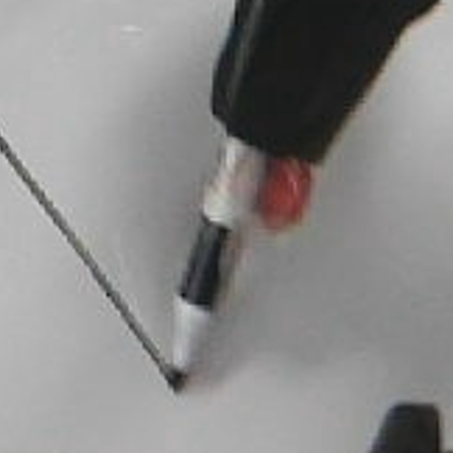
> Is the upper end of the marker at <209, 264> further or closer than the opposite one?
closer
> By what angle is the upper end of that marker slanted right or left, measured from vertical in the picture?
right by 17 degrees
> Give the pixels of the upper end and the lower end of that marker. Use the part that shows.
<247, 142> and <171, 388>
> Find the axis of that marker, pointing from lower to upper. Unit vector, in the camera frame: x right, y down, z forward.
[0.26, -0.87, -0.42]
